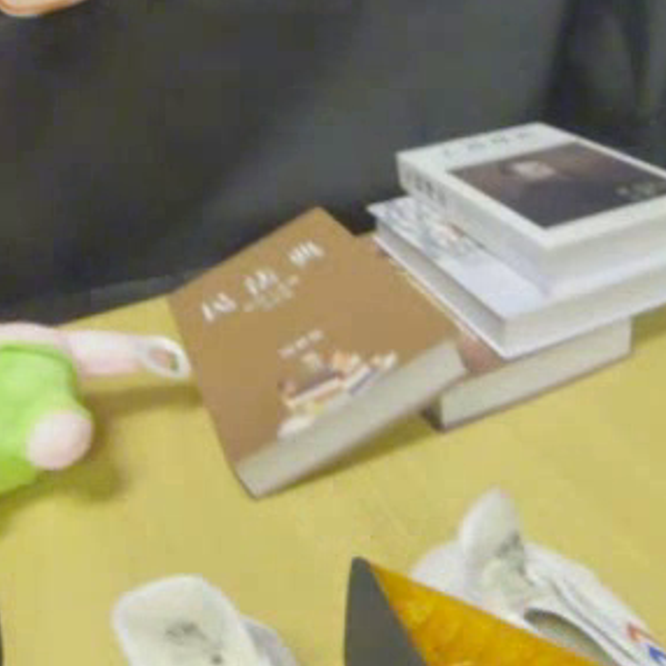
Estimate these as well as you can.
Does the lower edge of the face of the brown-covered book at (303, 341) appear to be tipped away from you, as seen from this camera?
No
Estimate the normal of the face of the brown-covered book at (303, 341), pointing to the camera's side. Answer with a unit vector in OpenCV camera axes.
(-0.41, -0.73, -0.55)
